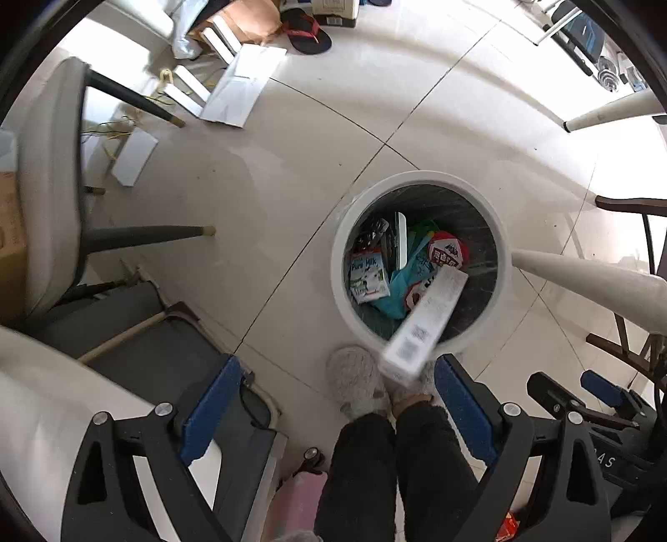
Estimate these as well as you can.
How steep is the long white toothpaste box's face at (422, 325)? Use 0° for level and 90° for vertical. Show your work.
Normal (right, down, forward): x=0.25, y=-0.60, z=-0.76
Up: x=-0.04, y=0.15, z=-0.99
Result: 49°

